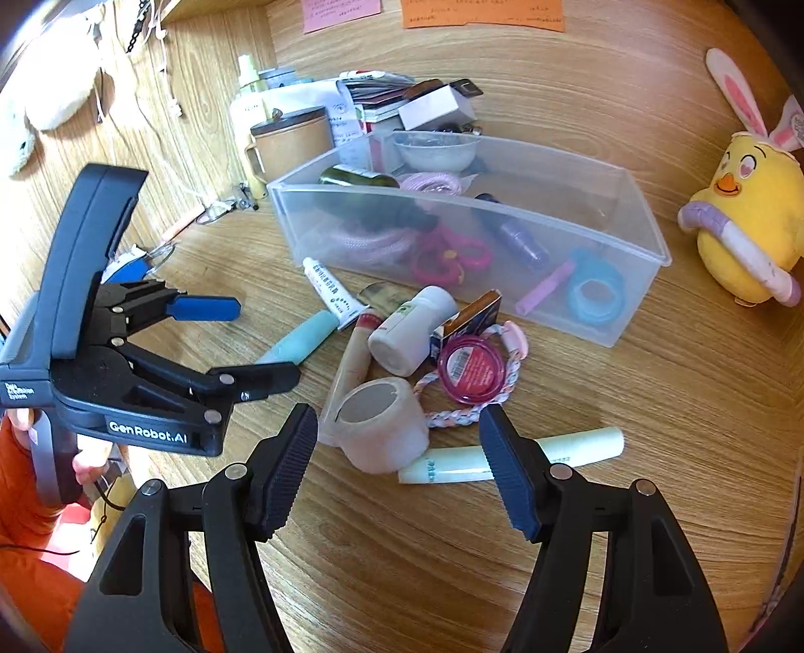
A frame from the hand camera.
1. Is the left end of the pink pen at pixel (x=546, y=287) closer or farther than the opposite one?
Farther
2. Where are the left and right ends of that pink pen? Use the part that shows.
(x=516, y=313) and (x=576, y=260)
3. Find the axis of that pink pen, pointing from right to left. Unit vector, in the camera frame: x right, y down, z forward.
x=-0.28, y=0.44, z=0.85
